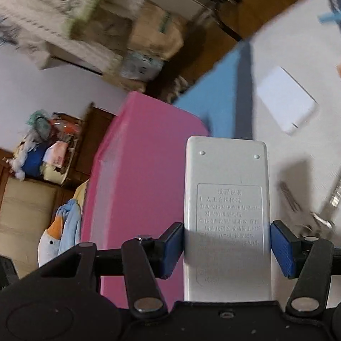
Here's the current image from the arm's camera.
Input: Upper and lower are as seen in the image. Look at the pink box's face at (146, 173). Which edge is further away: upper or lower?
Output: The upper edge
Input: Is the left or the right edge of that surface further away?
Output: The right edge
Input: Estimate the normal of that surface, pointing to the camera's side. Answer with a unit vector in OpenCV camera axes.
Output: (0.44, -0.35, -0.83)
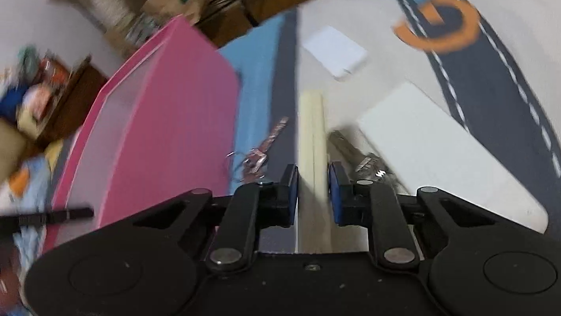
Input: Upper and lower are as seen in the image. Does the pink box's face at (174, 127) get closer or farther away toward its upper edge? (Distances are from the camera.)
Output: Farther away
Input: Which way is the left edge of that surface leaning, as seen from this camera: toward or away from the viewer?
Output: Toward the viewer
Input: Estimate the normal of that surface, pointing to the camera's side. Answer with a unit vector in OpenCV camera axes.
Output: (0.80, -0.30, -0.52)
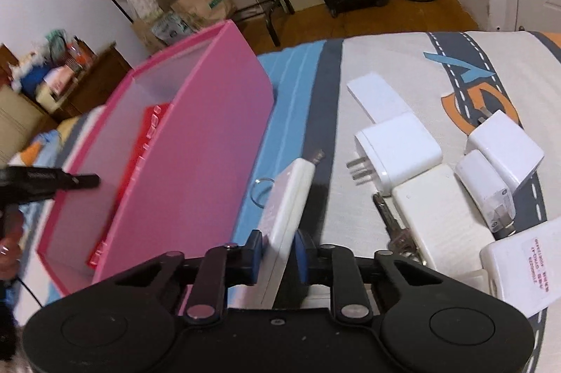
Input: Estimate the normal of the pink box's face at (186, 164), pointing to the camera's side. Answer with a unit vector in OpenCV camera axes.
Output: (0.87, -0.04, -0.49)
